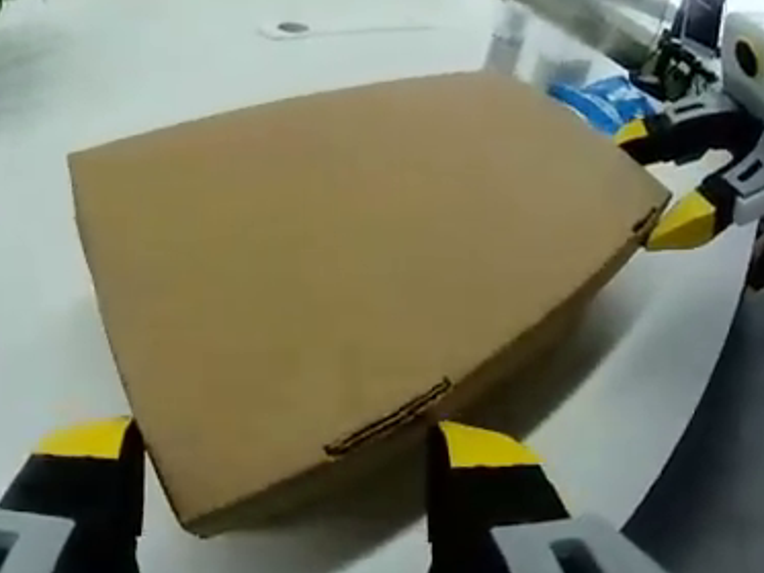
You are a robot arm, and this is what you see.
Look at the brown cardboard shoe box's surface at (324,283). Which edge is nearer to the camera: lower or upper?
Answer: lower
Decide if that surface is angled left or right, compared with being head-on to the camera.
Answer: right
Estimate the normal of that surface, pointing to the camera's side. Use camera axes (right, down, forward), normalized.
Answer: (0.21, -0.60, -0.77)
